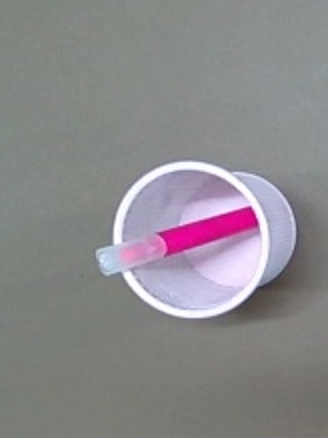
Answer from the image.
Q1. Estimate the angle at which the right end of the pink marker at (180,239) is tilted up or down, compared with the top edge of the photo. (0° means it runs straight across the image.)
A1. 17° up

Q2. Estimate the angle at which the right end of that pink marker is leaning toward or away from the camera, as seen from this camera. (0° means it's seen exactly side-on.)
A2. 32° away

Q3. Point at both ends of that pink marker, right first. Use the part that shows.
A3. (256,215) and (99,264)

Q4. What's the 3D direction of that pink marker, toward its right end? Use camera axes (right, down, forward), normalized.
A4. x=0.82, y=-0.25, z=0.51

